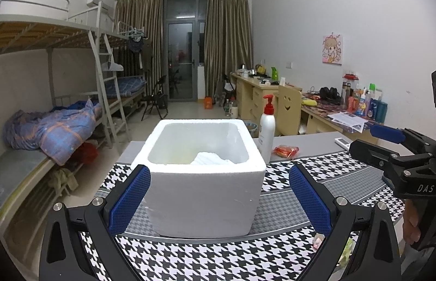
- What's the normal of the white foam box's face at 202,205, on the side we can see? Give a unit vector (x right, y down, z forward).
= (0.06, 0.46, -0.89)
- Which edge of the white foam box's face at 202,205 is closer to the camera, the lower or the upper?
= the upper edge
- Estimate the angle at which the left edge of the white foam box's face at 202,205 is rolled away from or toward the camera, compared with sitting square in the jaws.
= 3° toward the camera
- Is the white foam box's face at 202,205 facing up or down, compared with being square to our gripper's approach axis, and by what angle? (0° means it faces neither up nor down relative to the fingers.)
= 4° down
